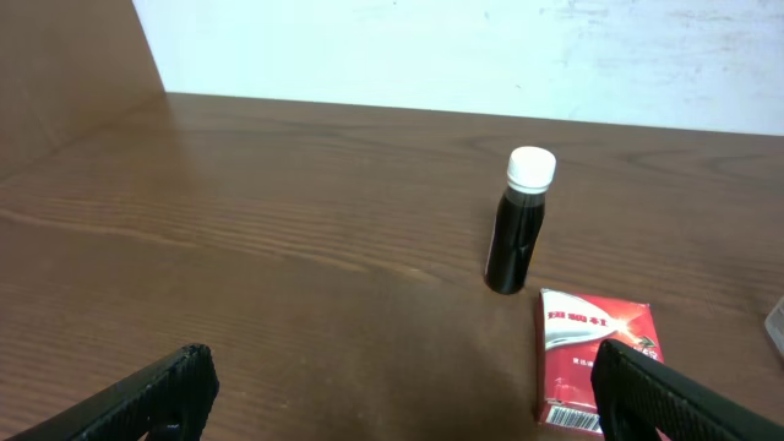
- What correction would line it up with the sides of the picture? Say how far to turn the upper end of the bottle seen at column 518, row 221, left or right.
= Turn it left by 14°.
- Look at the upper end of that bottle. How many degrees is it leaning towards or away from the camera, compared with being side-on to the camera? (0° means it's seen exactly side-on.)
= Towards the camera by 37°.
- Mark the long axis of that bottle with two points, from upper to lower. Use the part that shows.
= column 536, row 147 and column 500, row 293
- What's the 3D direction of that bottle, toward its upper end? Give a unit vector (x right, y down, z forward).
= x=0.00, y=-0.79, z=-0.61
